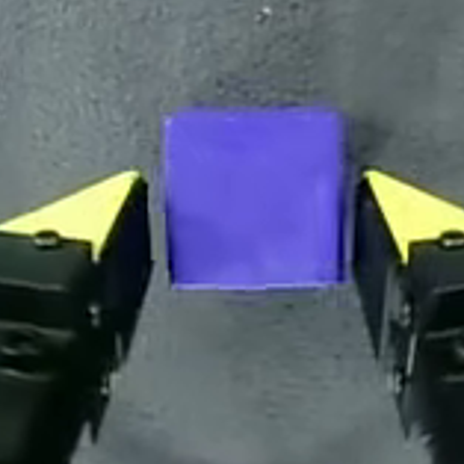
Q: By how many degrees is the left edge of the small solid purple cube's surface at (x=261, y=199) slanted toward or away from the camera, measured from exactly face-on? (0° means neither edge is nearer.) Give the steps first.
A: Normal (right, down, forward): (-0.07, 0.27, -0.96)
Result: away from the camera by 2°
